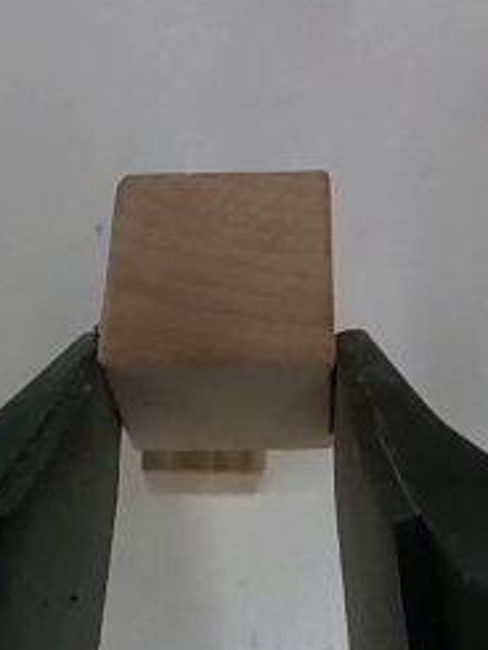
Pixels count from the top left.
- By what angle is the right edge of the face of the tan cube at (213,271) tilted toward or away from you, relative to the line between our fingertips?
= 2° toward
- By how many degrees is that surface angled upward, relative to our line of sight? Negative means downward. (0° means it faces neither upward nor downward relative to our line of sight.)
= 28
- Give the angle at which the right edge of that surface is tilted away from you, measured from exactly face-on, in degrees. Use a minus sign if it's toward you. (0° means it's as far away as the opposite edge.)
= -6
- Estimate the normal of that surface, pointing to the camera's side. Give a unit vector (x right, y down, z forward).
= [-0.07, -0.43, -0.90]
